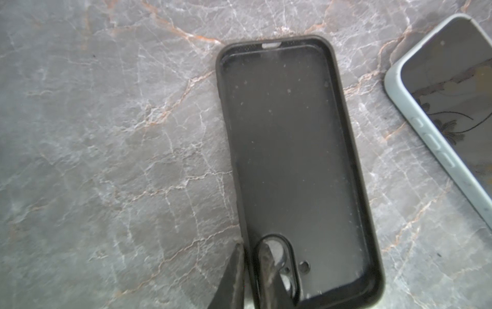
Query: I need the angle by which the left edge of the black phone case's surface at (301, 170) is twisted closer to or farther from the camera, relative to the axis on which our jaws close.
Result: Closer to the camera by 4°.
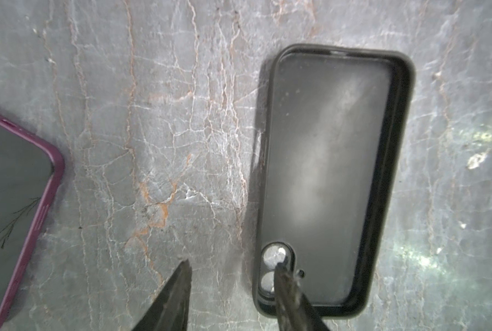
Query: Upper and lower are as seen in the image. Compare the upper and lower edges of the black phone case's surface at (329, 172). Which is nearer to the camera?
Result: The upper edge.
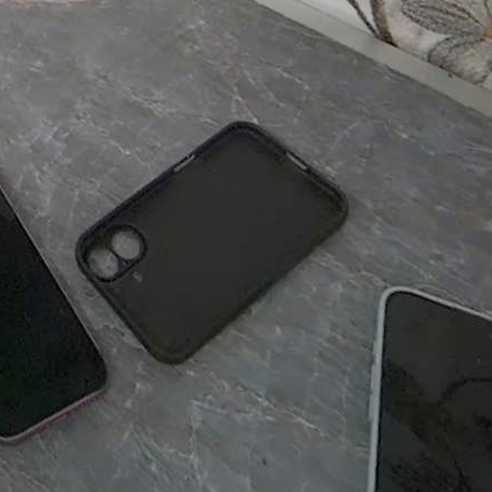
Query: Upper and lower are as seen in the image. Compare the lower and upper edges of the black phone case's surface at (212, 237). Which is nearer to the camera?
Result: The lower edge.
